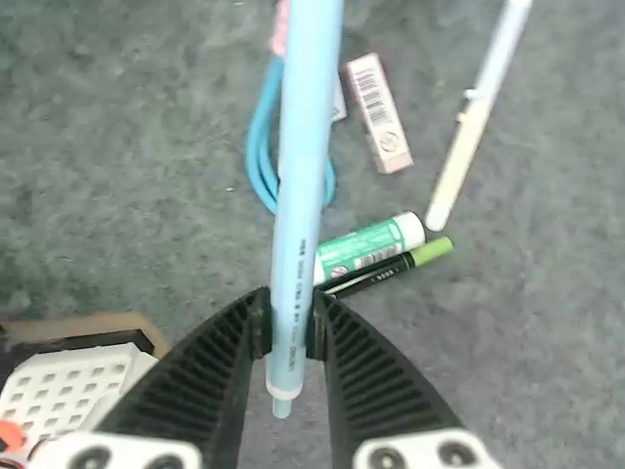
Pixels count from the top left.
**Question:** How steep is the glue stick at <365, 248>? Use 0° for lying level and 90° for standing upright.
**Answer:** 2°

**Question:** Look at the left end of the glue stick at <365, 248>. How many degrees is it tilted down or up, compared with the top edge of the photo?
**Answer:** down by 22°

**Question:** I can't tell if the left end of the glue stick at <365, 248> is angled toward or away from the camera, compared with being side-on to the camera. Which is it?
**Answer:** toward the camera

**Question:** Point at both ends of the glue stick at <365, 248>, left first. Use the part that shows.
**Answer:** <309, 270> and <422, 225>

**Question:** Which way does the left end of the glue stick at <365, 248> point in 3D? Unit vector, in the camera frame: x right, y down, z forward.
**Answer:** x=-0.92, y=0.36, z=-0.18

